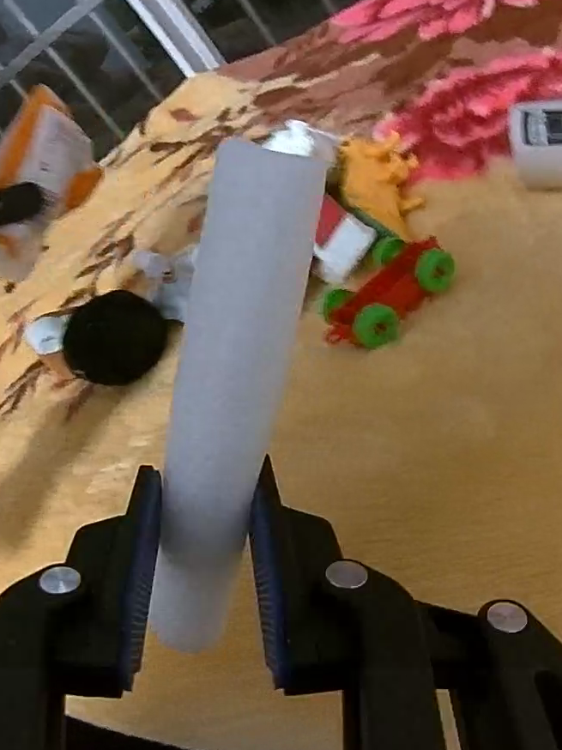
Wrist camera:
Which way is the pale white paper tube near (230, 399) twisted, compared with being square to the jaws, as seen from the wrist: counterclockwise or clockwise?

Clockwise

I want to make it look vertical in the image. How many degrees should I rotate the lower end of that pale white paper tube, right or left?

Turn it 11 degrees right

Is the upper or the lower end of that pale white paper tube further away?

Lower

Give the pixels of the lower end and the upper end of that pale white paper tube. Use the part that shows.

(179, 650) and (276, 146)

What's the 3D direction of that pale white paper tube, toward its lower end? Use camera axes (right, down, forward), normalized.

[-0.20, 0.91, 0.35]

